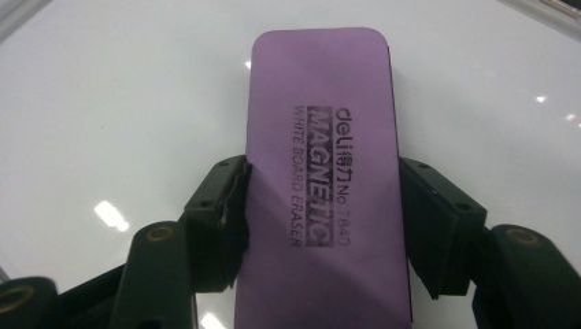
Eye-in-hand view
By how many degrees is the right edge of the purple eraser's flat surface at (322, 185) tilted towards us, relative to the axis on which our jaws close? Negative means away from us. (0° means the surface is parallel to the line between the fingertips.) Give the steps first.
Normal (right, down, forward): x=-0.07, y=-0.24, z=-0.97
Line between the fingertips: x=1.00, y=0.01, z=0.01
Result: 5
